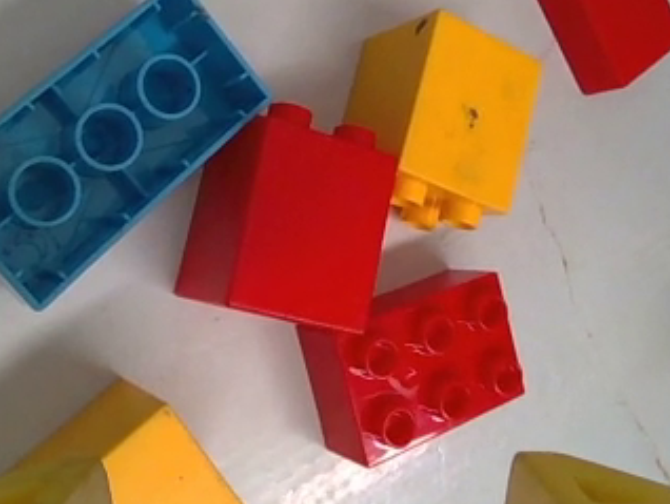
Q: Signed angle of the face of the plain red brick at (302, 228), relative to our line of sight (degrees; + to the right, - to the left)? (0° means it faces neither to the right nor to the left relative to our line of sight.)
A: 27
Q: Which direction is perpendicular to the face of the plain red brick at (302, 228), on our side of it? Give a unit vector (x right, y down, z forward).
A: (0.49, 0.01, -0.87)
